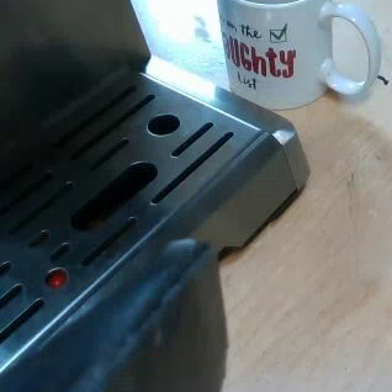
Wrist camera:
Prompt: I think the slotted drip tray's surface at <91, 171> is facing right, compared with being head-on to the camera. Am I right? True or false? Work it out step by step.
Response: Normal (right, down, forward): x=-0.14, y=-0.66, z=-0.74
Result: false

